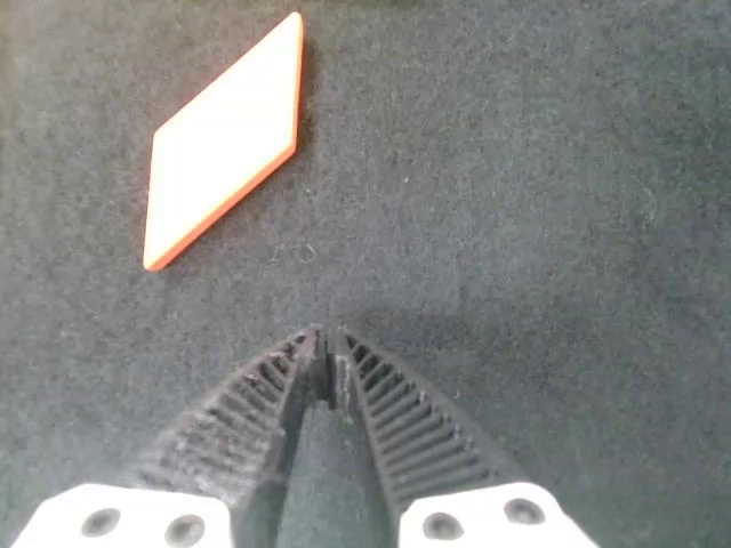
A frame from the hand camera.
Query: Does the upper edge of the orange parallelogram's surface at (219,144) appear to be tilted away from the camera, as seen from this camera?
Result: yep
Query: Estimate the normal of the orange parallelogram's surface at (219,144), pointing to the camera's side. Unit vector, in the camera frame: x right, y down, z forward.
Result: [-0.02, -0.08, -1.00]
